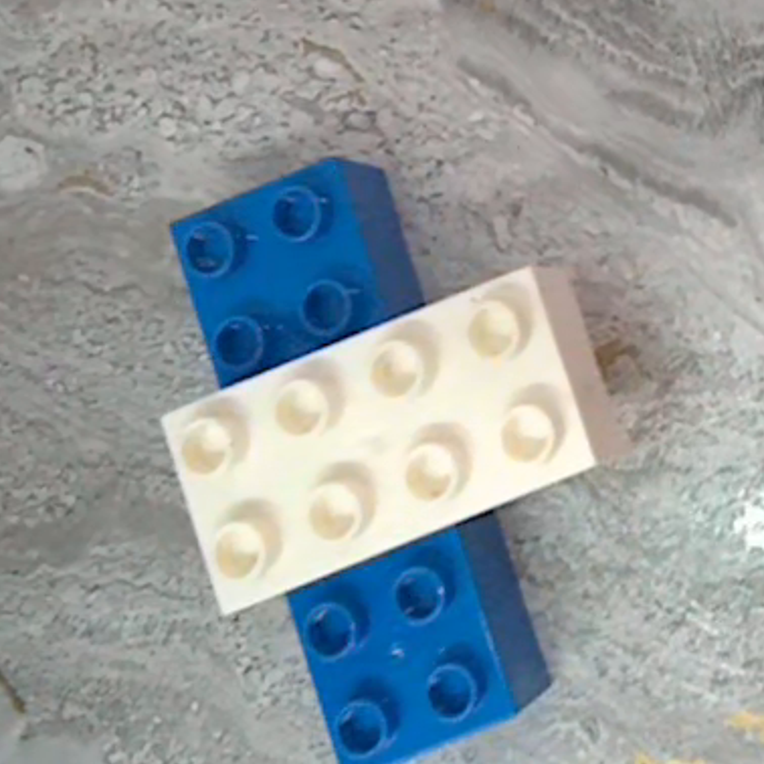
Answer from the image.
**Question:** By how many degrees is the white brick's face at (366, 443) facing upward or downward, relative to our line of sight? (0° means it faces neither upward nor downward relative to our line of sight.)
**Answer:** 3 deg down.

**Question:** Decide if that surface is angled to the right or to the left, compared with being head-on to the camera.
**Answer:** Left.

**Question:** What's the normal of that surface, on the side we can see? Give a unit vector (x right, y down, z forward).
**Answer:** x=-0.40, y=0.02, z=-0.91

